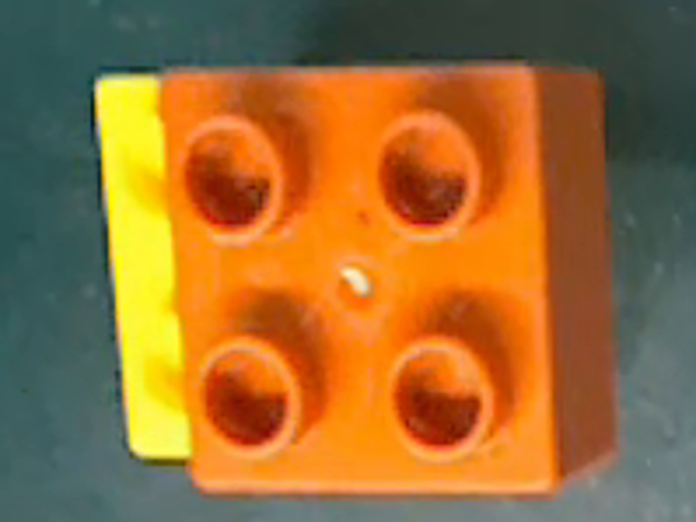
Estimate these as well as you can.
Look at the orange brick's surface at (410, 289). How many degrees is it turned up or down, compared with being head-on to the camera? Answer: Down by 3°.
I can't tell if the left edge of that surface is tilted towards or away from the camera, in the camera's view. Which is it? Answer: Away from the camera.
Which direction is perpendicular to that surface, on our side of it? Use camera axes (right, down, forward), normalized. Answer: [-0.31, 0.05, -0.95]
